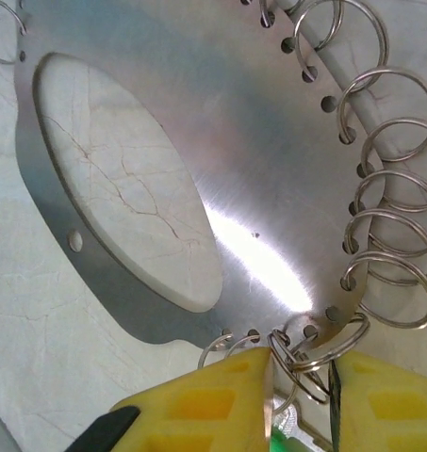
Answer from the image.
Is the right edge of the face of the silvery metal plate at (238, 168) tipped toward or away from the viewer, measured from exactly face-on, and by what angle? 37 deg toward
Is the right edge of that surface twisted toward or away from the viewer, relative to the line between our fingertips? toward
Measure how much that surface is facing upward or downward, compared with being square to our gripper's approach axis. 16 deg up
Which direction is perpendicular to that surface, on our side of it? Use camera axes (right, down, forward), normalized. x=-0.65, y=0.16, z=-0.75
